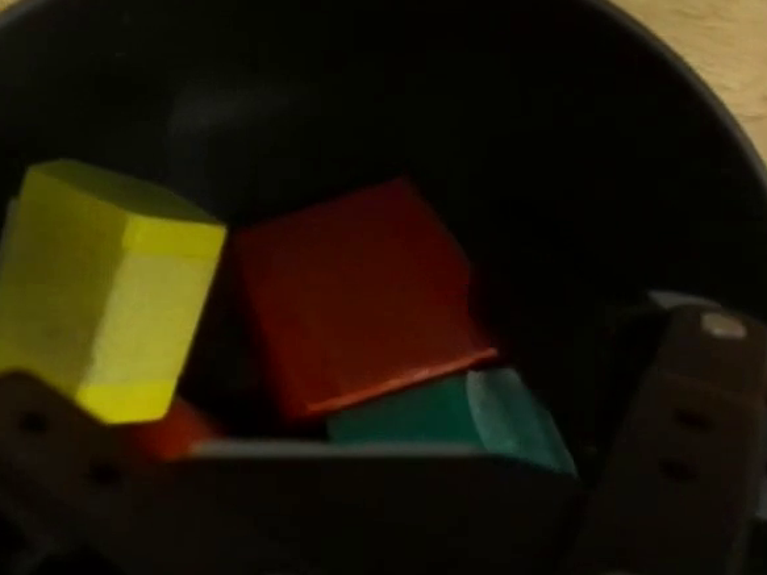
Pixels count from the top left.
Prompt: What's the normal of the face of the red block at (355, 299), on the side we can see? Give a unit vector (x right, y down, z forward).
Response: x=-0.05, y=-0.53, z=-0.85

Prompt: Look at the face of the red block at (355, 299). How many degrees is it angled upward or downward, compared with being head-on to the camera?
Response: Up by 32°.

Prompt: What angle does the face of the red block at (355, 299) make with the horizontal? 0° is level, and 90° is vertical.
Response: 56°.

